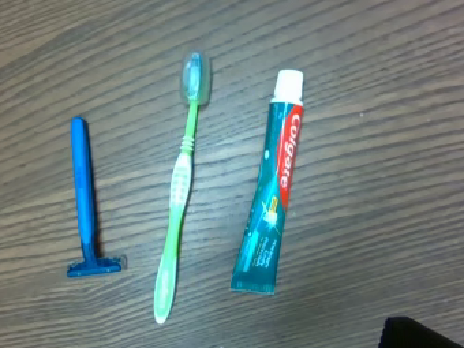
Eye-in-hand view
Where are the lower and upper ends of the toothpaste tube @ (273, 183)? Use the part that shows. (252, 294) and (293, 70)
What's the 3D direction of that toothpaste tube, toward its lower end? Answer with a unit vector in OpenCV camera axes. (-0.17, 0.98, -0.02)
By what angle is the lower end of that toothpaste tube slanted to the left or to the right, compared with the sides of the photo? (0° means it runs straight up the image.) To the left by 10°
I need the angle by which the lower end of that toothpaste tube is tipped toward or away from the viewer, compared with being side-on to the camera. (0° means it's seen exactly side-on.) Toward the viewer by 1°
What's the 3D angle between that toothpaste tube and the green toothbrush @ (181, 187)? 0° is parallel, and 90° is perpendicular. 2°
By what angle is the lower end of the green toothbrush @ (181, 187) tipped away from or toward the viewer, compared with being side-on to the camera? 0°
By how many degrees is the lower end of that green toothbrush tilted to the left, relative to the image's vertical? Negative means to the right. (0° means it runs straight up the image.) 9
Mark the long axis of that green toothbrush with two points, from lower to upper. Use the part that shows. (159, 323) and (202, 53)
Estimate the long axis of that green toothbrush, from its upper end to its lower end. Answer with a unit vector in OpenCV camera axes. (-0.15, 0.99, -0.05)
